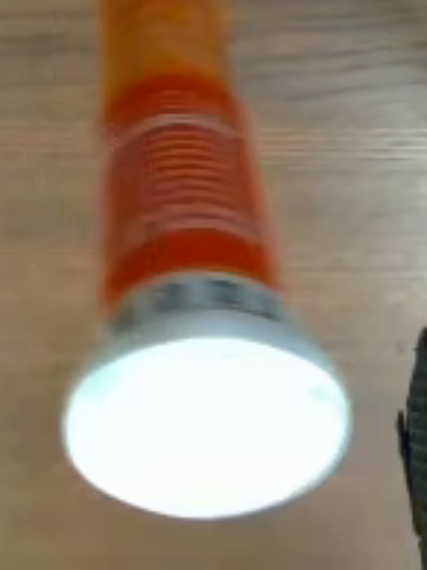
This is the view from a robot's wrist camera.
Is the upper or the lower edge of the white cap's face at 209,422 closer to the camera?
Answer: Upper.
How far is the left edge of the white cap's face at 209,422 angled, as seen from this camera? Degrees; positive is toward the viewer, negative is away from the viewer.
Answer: 8
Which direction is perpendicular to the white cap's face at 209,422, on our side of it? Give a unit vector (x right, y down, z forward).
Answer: x=0.10, y=0.63, z=-0.77
